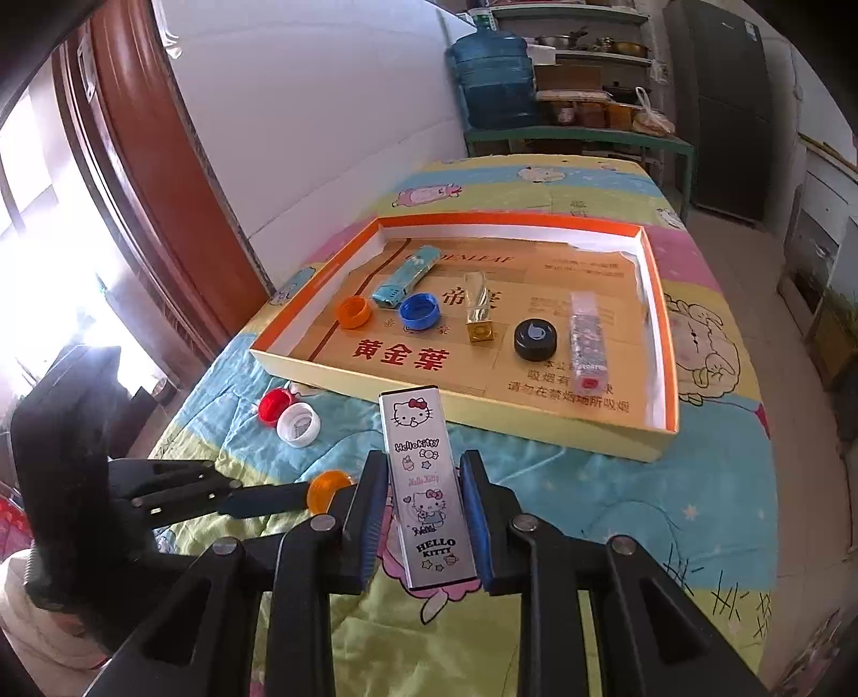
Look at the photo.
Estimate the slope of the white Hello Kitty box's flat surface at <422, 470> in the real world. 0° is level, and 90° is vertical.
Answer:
16 degrees
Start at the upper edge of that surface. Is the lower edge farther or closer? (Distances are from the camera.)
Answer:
Closer
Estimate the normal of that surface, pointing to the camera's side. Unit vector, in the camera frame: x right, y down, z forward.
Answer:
x=-0.01, y=-0.58, z=-0.82
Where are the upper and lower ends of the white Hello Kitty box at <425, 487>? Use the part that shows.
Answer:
<408, 388> and <442, 585>
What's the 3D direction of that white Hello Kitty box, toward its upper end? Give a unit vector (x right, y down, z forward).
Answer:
x=-0.17, y=-0.81, z=0.57
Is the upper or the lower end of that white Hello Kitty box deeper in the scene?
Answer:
Upper
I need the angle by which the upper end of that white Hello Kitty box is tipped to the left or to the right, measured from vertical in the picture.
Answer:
Left by 10 degrees
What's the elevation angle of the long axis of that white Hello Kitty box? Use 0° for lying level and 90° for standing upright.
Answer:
13 degrees
